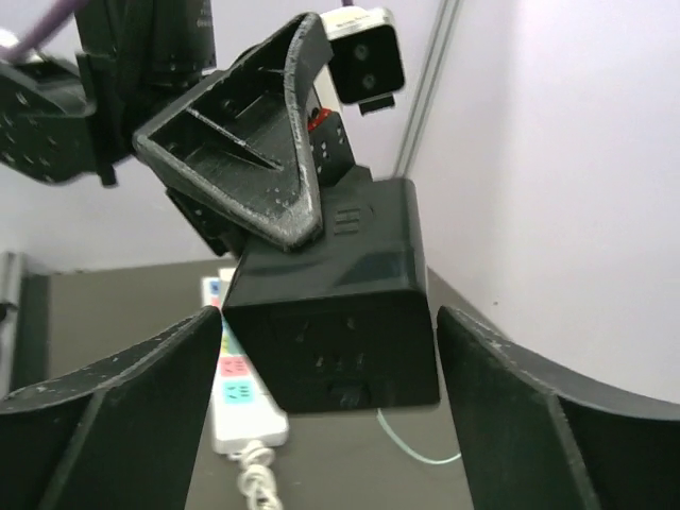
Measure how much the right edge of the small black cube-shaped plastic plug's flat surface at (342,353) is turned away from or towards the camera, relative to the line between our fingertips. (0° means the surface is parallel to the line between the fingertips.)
Towards the camera by 6 deg.

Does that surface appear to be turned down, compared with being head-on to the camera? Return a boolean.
True

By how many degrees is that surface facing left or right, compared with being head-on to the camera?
Left by 8 deg.

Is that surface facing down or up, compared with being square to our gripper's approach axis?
Up.

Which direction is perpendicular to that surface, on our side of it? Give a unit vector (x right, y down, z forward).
(-0.10, 0.60, -0.79)

